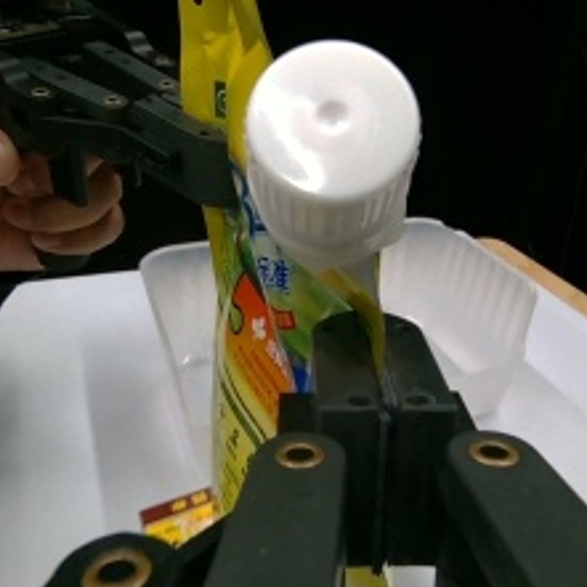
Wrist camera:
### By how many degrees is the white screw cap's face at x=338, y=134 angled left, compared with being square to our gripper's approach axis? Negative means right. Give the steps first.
Normal (right, down, forward): x=0.02, y=-0.24, z=-0.97
Fingers: x=0.03, y=-0.25, z=0.97
Result: -3

